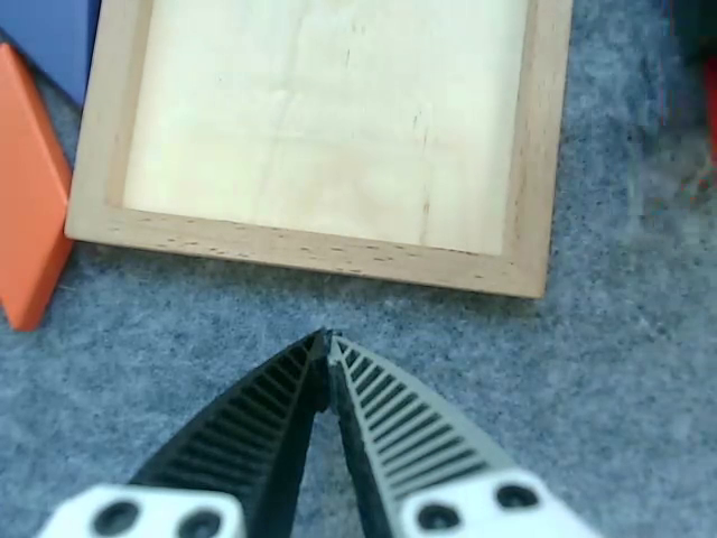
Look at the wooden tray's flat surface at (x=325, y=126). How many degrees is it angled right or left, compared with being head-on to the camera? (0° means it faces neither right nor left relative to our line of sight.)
left by 5°
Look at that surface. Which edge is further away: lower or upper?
the upper edge
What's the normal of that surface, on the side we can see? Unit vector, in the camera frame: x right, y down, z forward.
[-0.02, -0.11, -0.99]
